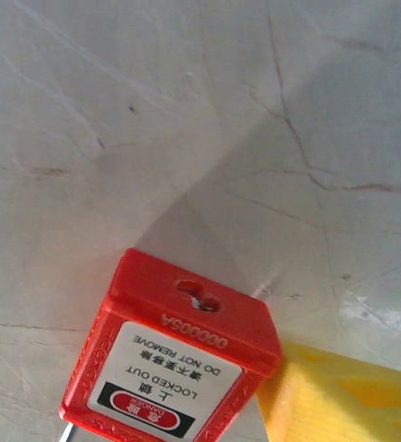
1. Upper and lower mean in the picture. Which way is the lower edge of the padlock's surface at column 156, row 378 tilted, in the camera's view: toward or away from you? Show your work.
Normal (right, down, forward): x=0.04, y=0.38, z=-0.92
Result: away
